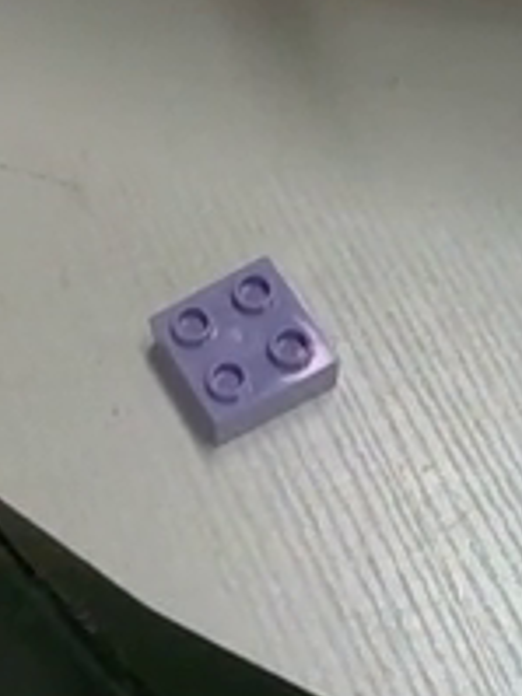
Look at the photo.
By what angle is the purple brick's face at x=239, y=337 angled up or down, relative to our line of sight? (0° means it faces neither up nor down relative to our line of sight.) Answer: 21 degrees up
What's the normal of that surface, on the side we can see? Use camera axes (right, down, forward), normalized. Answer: (-0.03, -0.35, -0.94)
